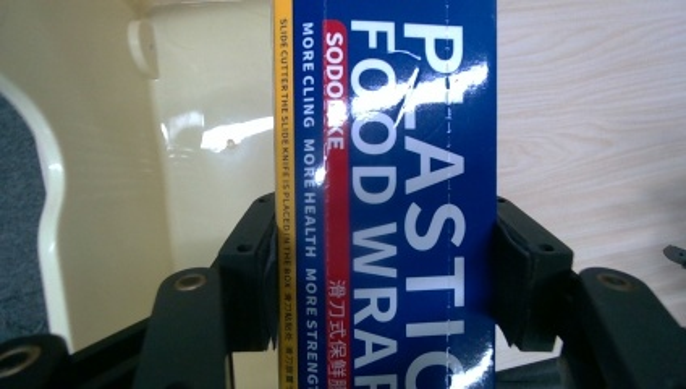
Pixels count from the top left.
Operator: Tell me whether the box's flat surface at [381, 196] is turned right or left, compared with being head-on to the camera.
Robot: right
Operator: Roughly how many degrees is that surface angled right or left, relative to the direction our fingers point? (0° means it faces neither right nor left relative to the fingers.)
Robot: right by 4 degrees
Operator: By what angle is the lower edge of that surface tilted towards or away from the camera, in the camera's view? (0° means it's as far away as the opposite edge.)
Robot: away from the camera by 2 degrees
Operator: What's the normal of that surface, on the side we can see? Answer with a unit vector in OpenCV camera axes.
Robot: [0.07, 0.03, -1.00]
